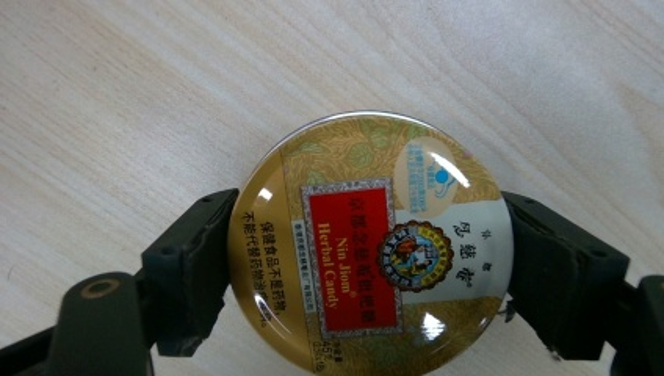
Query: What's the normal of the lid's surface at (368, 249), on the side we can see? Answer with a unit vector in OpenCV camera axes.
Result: [-0.03, 0.16, -0.99]
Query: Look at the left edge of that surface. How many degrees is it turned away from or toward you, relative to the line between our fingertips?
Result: Away by 2°.
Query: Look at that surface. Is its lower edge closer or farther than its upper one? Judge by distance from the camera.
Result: Farther.
